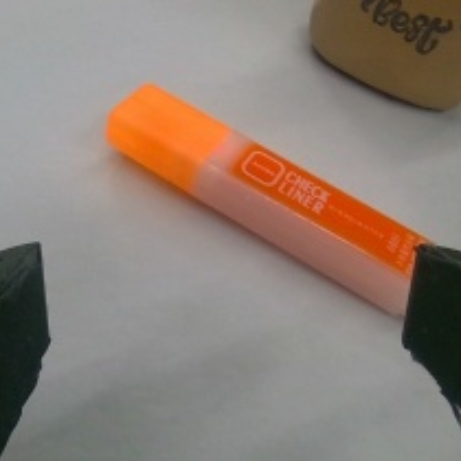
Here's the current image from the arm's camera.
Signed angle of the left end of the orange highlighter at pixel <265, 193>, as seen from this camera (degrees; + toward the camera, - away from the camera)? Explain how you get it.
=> Ends: left <116, 104>; right <422, 287>
Axis, right to left (right, down, forward): [-0.84, -0.53, 0.13]
Result: -7
